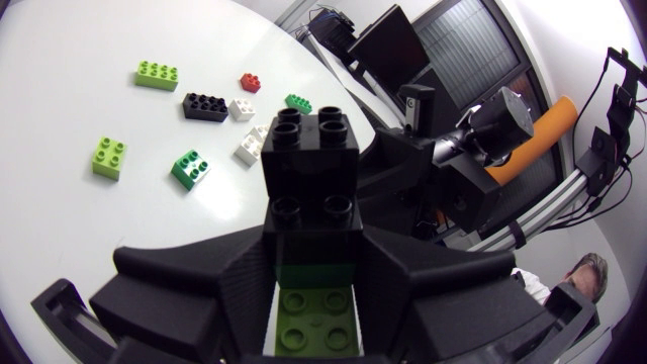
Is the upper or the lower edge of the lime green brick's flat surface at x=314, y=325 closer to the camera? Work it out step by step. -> Normal (right, down, forward): [-0.04, -0.83, -0.56]
Result: The lower edge.
